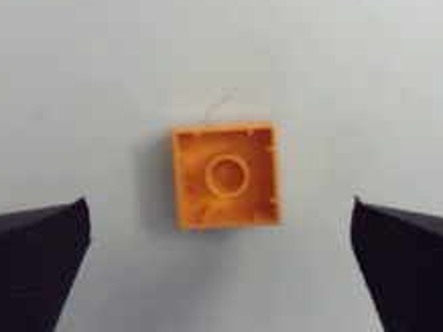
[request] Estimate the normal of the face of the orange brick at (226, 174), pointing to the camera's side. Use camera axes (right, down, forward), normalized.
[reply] x=-0.05, y=0.16, z=-0.99
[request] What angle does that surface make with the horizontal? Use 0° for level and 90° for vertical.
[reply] 2 deg
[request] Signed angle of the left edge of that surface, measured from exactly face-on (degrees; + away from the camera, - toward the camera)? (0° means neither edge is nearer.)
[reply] 2
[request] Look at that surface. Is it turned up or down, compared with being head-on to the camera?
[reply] Down
